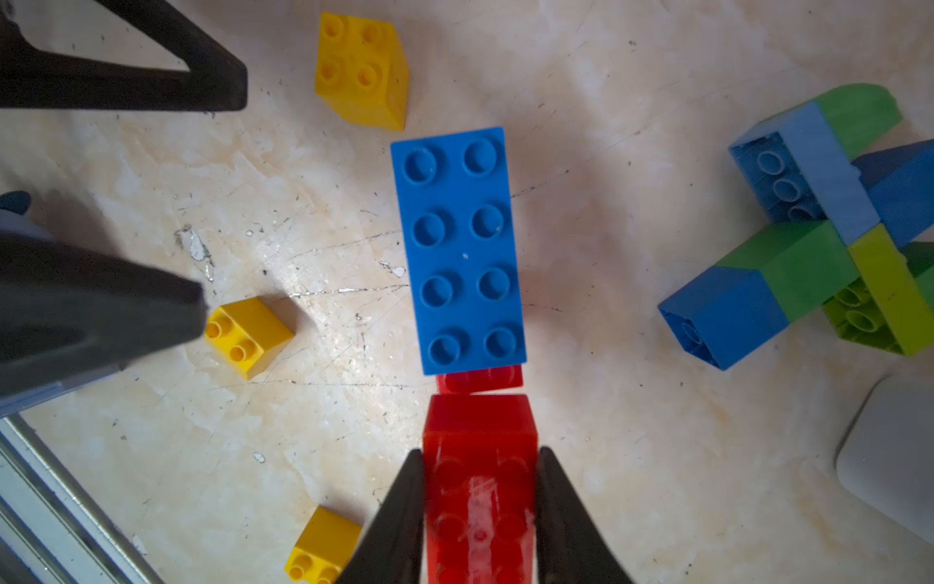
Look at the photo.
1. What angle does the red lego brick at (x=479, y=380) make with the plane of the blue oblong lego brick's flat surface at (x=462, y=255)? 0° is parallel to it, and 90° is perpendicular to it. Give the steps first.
Ends: right (x=522, y=376); left (x=436, y=385)
Axis, left to right (right, down, forward): (0.99, -0.11, -0.03)
Other normal: (0.00, 0.15, -0.99)
Result: 1 deg
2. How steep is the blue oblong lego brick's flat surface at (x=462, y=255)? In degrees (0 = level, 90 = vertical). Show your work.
Normal (right, down, forward): (0.00, 0.15, -0.99)
Up: (-0.02, 0.13, -0.99)
Result: 1 deg
